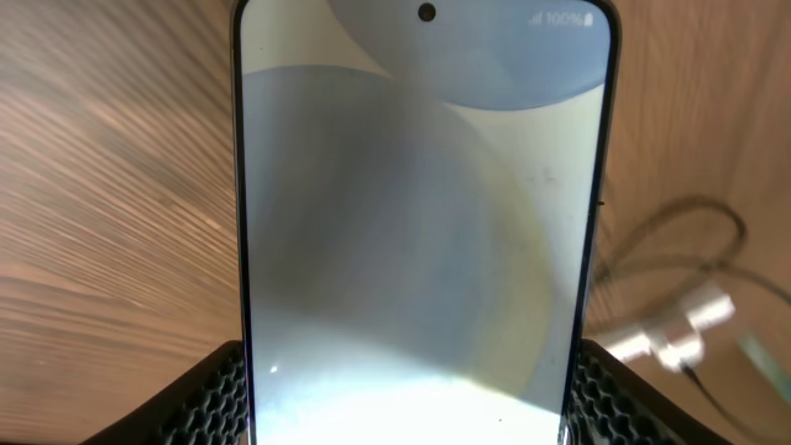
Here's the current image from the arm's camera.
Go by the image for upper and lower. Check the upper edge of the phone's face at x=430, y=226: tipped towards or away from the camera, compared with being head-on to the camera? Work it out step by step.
Normal (right, down, forward): (-0.01, 0.24, -0.97)
Result: towards
